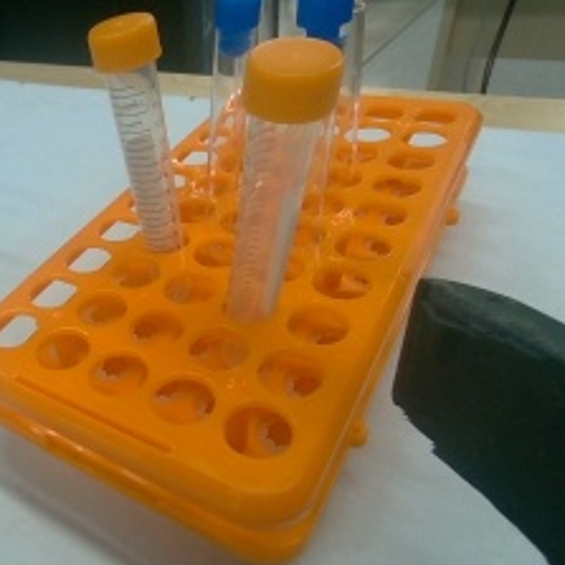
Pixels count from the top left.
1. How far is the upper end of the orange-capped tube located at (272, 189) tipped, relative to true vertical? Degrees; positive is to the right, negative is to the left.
6
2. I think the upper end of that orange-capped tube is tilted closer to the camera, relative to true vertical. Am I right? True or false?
True.
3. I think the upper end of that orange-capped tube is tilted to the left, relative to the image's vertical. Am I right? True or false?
False.
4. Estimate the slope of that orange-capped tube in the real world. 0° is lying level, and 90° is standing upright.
78°.
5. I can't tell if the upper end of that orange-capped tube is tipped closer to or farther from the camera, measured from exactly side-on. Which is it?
Closer to the camera.
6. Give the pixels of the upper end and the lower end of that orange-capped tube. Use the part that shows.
(299, 40) and (248, 322)
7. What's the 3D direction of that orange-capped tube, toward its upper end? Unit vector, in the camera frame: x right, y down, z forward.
x=0.14, y=-0.65, z=-0.75
